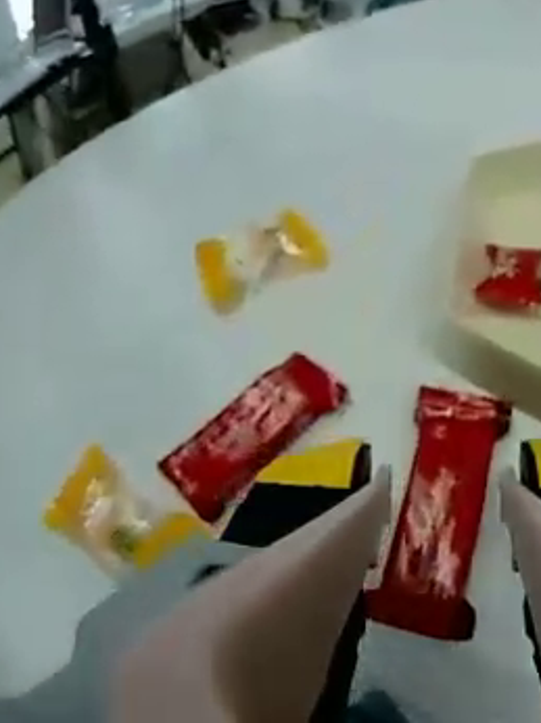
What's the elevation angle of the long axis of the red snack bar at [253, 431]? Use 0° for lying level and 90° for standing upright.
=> 1 degree.
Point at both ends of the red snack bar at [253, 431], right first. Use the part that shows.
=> [324, 364] and [182, 496]
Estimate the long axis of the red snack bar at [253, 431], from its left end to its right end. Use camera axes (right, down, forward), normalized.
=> x=0.74, y=-0.65, z=0.18
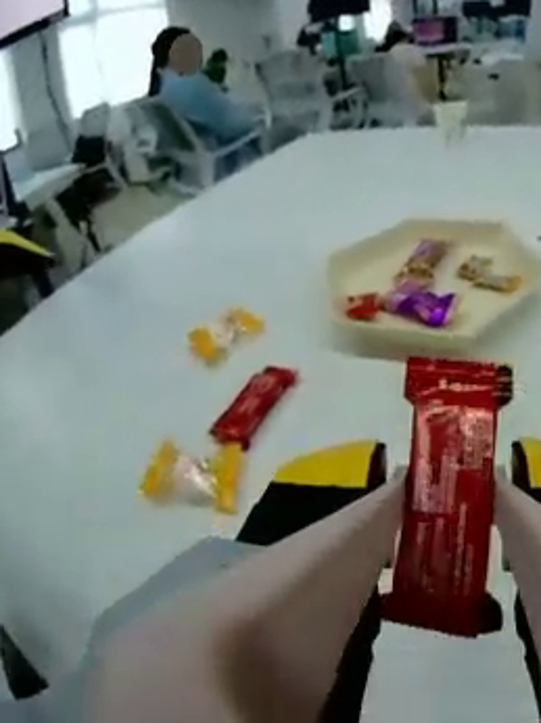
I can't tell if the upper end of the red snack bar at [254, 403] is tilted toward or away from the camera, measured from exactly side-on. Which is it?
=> Away from the camera.
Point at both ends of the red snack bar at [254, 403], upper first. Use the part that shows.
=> [288, 364] and [220, 443]
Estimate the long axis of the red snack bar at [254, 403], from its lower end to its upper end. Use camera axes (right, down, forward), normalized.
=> x=0.57, y=-0.62, z=0.53
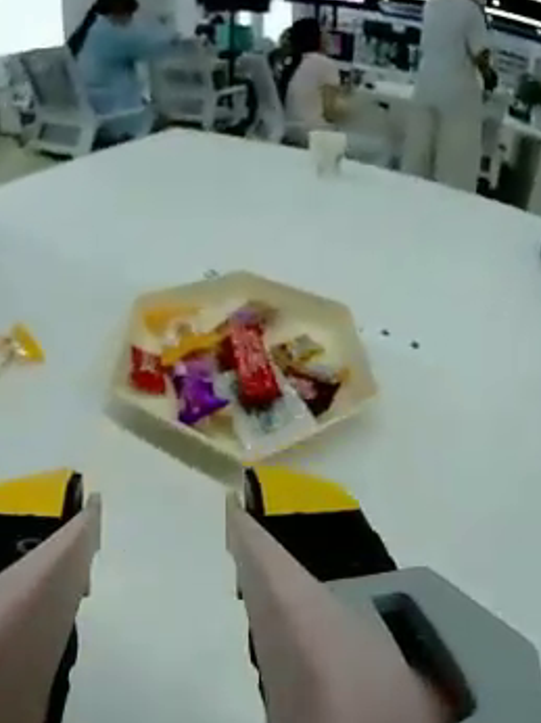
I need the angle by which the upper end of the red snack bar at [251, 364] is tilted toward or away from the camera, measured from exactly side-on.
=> 45 degrees away from the camera.
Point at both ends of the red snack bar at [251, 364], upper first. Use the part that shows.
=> [239, 321] and [263, 407]
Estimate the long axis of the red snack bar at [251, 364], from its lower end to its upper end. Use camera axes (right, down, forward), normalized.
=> x=-0.23, y=-0.68, z=0.69
